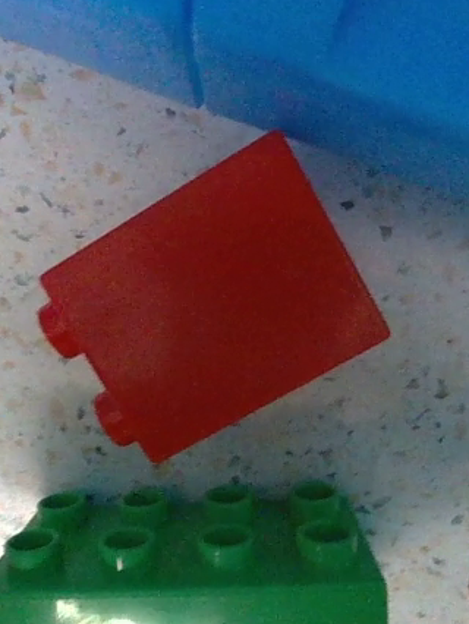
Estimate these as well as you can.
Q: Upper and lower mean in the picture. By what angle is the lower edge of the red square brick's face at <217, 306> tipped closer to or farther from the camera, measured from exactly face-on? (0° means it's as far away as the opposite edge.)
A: 5° farther from the camera.
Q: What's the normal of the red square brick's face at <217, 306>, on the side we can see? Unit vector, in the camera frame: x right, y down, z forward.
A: (-0.02, 0.09, -1.00)
